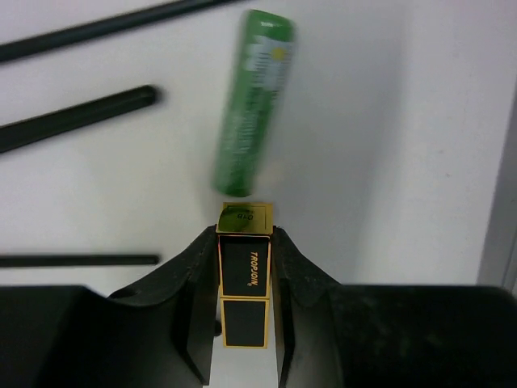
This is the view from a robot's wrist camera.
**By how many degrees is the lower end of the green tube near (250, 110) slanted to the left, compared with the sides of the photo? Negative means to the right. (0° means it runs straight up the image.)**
14

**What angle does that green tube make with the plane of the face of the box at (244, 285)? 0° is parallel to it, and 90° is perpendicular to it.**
0 degrees

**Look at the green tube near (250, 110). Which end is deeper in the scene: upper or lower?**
The lower end

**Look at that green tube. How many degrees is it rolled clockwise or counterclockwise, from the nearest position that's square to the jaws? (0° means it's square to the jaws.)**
Clockwise by 16 degrees

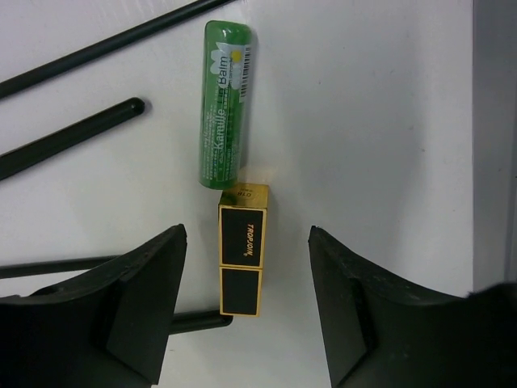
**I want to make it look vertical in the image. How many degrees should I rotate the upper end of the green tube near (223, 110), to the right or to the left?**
Turn it to the left by 5 degrees

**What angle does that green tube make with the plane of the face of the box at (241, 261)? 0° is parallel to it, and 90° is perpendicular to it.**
2 degrees

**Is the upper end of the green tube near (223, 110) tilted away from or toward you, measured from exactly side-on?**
Toward me

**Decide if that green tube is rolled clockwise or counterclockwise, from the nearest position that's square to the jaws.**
Clockwise

